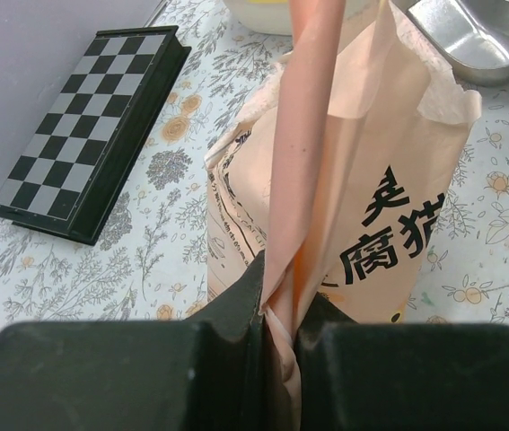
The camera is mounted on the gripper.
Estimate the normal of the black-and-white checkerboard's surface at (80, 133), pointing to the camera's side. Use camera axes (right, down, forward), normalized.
[-0.35, -0.41, -0.84]
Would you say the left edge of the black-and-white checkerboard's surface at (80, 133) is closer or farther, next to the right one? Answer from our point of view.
farther
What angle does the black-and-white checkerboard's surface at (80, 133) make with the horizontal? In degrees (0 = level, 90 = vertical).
0°
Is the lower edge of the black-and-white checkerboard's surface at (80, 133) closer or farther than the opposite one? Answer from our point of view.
closer
